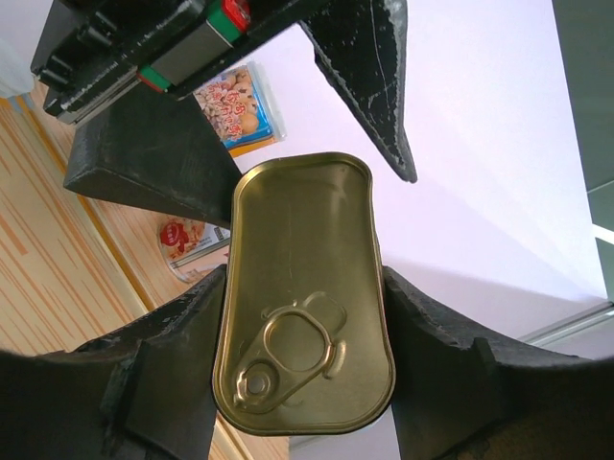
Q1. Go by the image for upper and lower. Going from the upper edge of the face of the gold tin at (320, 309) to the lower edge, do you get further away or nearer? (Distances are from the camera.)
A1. Nearer

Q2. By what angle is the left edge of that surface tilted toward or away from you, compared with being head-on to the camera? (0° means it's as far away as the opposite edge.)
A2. 5 degrees away from me

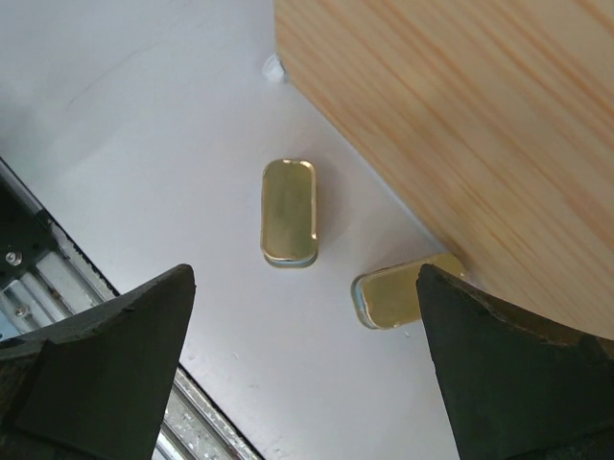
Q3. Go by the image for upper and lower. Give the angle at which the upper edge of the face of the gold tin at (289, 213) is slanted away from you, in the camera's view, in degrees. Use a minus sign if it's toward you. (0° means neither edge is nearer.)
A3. 14

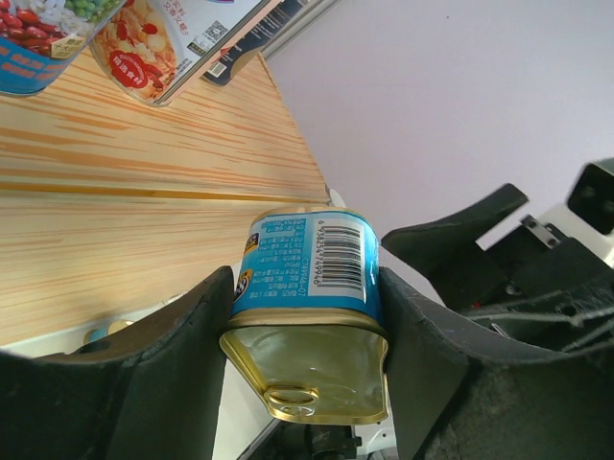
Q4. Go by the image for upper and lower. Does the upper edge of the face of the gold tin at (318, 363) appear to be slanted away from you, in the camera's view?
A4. No

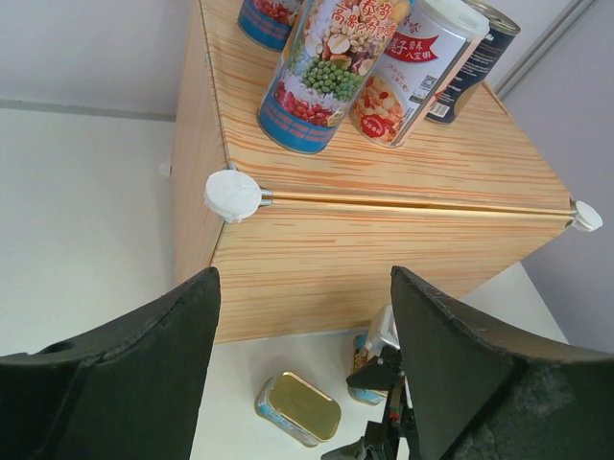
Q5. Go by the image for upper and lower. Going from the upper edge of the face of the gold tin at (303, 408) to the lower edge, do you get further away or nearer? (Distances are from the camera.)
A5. Nearer

